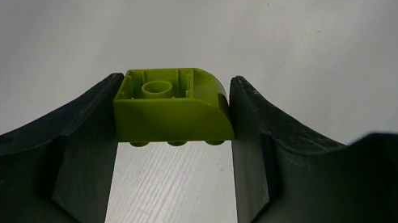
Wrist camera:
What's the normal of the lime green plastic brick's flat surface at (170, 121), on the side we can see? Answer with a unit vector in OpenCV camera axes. x=0.03, y=0.44, z=-0.90
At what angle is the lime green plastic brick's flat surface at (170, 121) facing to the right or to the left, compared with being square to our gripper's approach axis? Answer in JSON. {"direction": "none", "degrees": 0}
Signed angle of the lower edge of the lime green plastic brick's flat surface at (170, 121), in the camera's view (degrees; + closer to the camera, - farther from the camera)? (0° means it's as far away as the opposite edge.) -28
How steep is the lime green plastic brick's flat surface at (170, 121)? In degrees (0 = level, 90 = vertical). 35°
